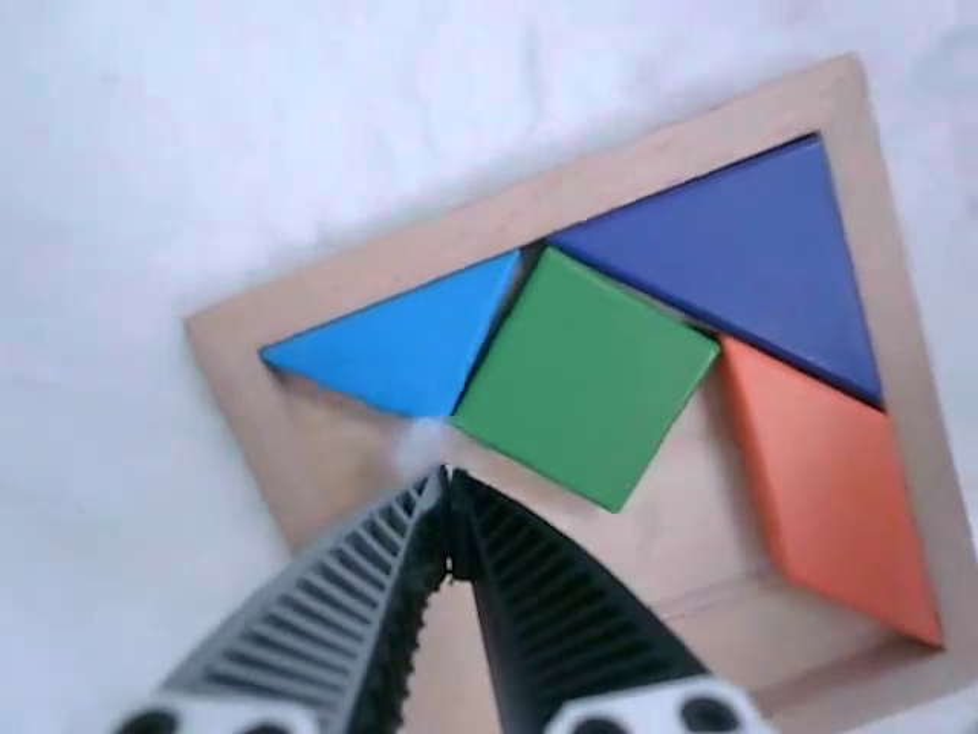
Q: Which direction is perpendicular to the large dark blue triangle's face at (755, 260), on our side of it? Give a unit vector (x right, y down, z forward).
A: (0.02, 0.17, -0.99)
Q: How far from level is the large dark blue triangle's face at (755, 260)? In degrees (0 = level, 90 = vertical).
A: 1°
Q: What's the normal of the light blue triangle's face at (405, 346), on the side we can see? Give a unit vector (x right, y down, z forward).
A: (0.00, 0.14, -0.99)
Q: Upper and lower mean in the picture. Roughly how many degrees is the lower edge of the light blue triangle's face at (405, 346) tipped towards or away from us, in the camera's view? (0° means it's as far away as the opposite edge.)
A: 7° away from us
